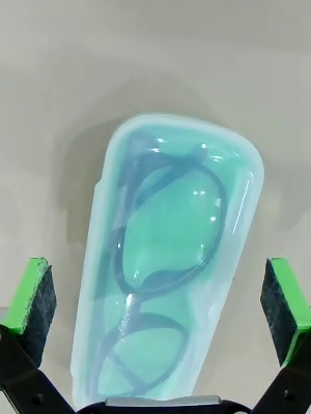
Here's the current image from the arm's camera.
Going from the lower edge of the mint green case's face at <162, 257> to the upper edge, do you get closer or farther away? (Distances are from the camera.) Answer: closer
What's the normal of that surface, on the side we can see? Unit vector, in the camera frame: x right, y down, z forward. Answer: (0.05, 0.35, -0.94)
